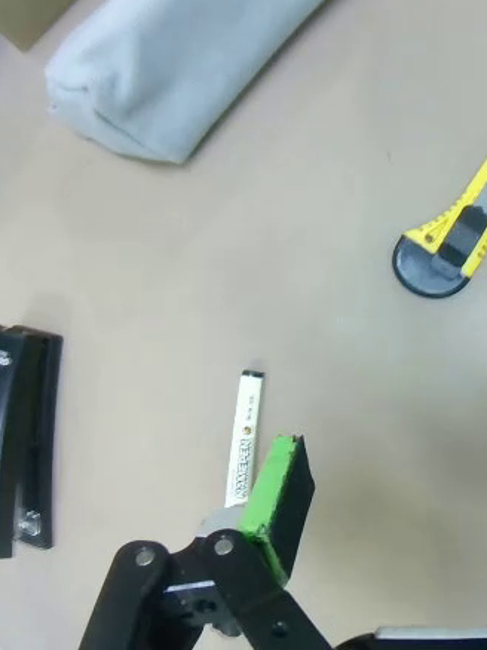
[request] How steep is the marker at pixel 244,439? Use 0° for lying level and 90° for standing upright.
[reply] 0°
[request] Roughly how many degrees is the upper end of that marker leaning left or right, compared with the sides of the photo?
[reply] Right by 7°
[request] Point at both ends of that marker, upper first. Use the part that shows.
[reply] 253,371 and 236,508
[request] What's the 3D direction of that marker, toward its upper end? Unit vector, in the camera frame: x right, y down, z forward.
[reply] [0.17, -0.98, 0.02]
